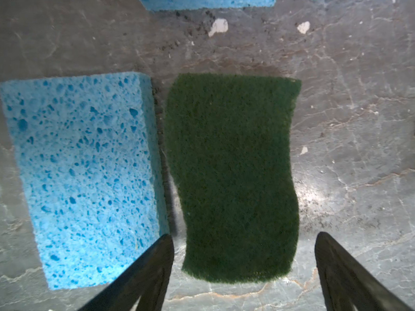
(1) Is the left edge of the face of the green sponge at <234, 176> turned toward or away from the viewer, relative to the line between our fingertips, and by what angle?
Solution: 0°
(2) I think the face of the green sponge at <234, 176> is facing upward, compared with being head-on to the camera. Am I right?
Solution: no
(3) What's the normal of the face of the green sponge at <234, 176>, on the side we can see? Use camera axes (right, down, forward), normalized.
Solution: x=-0.19, y=0.18, z=-0.97
